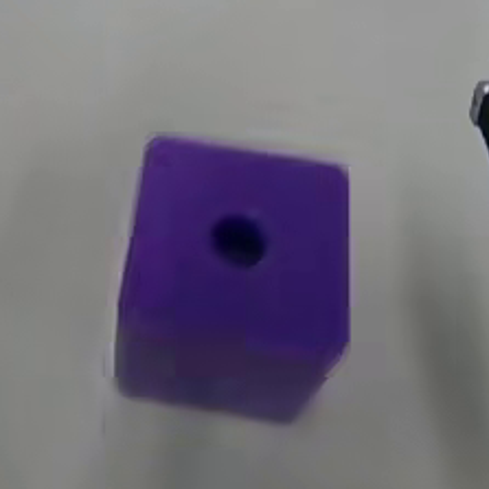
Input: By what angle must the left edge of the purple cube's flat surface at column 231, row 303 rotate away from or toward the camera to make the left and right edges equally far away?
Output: turn it away from the camera by 5 degrees
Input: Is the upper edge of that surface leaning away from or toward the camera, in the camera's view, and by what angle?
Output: away by 23 degrees
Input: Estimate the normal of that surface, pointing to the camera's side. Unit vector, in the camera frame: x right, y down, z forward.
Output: (0.09, -0.44, -0.89)
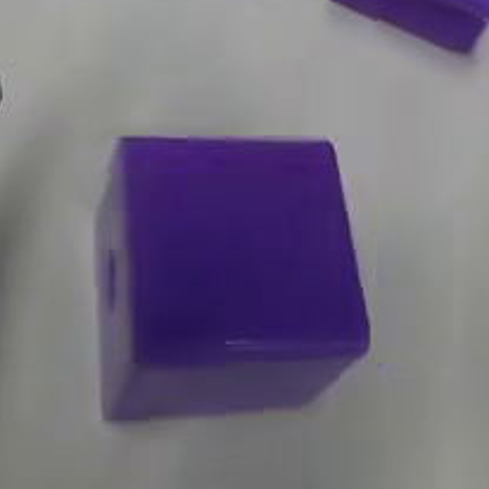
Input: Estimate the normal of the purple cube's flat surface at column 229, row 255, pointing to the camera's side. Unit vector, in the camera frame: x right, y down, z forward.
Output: (0.22, -0.41, -0.89)
